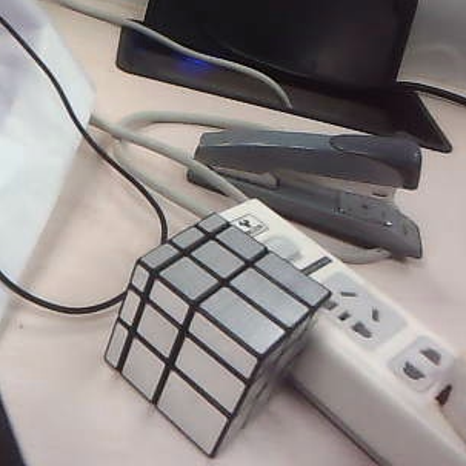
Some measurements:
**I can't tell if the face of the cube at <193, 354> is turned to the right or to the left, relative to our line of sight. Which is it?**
left

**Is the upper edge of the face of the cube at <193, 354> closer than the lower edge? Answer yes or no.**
yes

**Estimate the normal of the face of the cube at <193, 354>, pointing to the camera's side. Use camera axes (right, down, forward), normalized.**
[-0.50, 0.35, -0.79]

